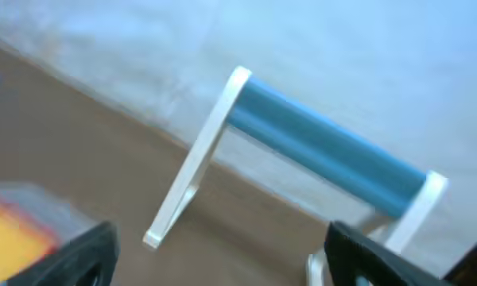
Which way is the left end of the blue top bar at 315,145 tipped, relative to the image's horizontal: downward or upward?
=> up
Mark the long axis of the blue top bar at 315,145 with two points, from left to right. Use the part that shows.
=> 236,100 and 413,200
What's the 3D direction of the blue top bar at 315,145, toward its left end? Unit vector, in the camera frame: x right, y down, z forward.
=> x=-0.86, y=-0.51, z=0.06
